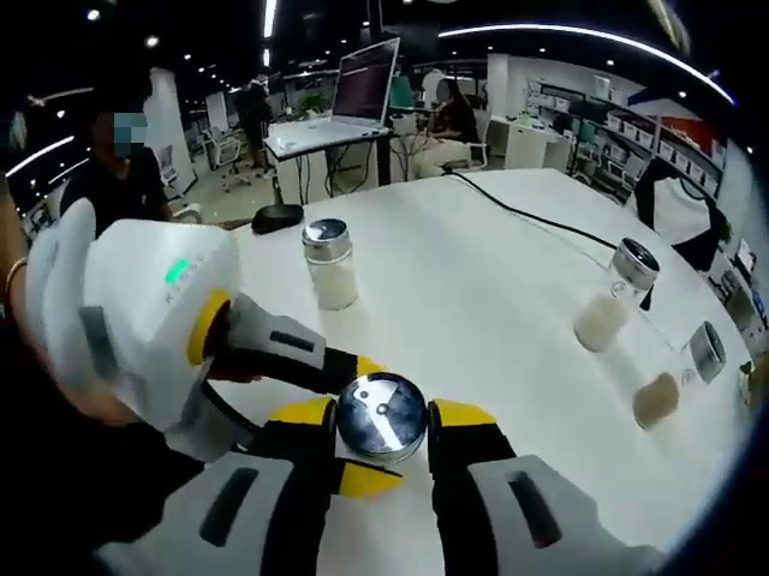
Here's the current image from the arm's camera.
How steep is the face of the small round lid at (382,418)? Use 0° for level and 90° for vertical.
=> 4°
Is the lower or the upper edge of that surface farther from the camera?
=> Upper
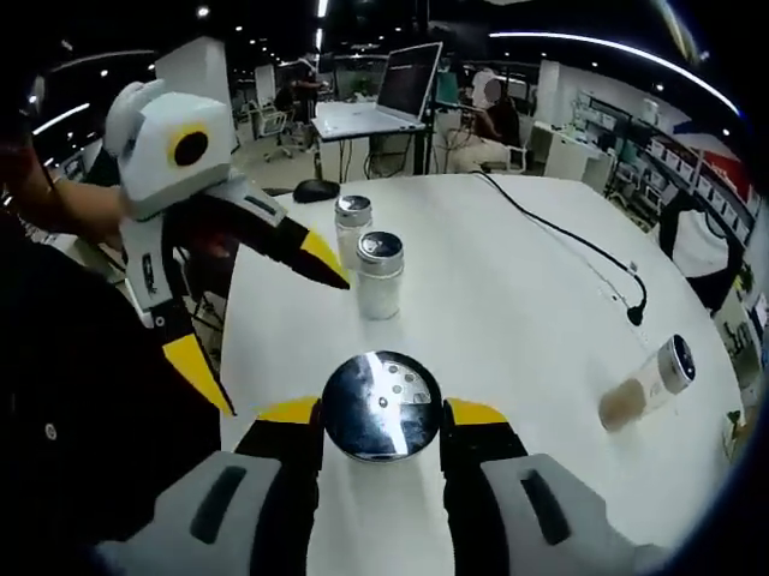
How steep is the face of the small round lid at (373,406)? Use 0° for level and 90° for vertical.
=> 7°
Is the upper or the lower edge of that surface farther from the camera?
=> Upper
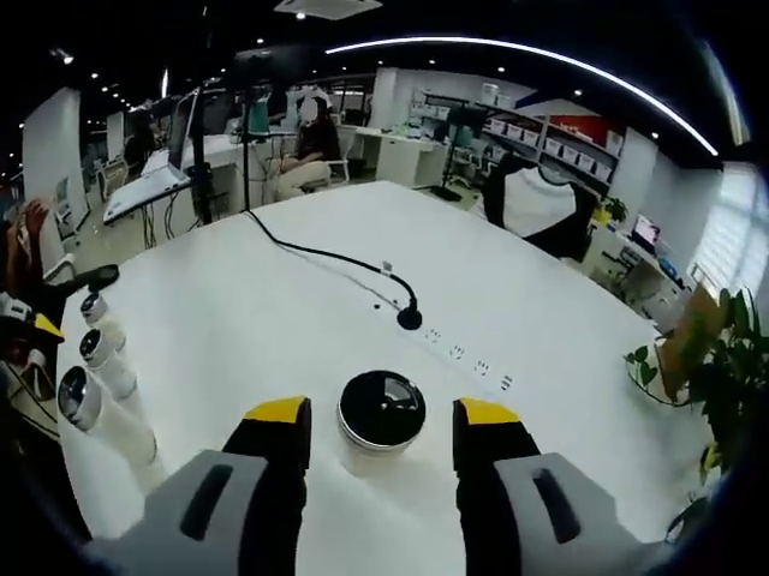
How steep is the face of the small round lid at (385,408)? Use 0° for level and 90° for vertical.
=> 1°
